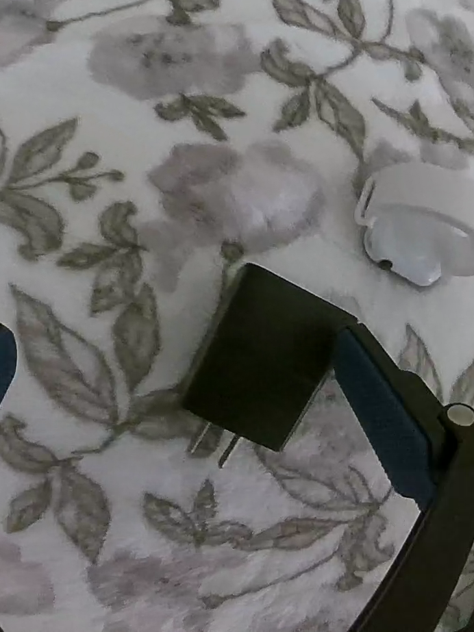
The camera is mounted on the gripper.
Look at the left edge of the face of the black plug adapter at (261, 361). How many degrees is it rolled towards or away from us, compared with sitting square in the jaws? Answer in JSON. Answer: {"direction": "away", "degrees": 5}
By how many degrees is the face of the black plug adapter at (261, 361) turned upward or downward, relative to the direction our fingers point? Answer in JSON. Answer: {"direction": "up", "degrees": 27}
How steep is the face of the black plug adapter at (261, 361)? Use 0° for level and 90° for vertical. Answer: 8 degrees
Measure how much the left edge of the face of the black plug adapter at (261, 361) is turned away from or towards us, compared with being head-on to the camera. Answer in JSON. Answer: {"direction": "towards", "degrees": 7}
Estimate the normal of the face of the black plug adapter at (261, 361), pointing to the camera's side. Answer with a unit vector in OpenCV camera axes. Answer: [0.07, 0.05, -1.00]
